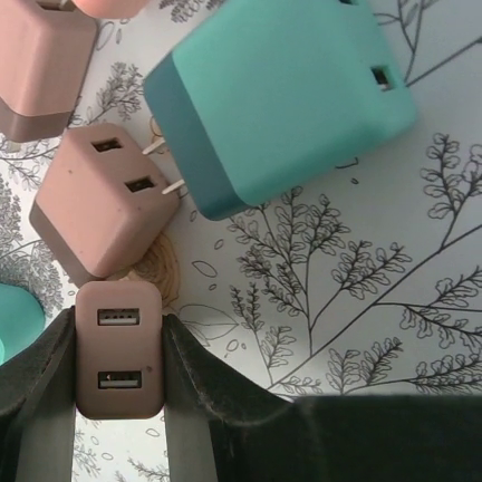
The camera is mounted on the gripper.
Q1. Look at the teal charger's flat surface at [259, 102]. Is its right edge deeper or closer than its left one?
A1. closer

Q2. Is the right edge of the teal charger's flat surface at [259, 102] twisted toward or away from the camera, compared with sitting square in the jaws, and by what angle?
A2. 41° toward

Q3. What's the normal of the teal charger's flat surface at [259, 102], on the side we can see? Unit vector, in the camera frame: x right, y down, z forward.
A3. [-0.47, 0.29, -0.83]

